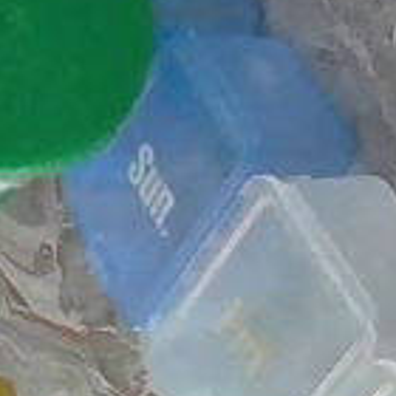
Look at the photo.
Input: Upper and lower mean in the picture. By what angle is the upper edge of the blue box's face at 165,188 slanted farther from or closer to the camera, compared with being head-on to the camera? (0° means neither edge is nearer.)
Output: Closer to the camera by 4 degrees.
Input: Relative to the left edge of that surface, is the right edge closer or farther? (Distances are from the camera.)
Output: Closer.
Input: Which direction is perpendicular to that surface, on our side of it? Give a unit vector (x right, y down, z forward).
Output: [-0.80, 0.05, -0.60]
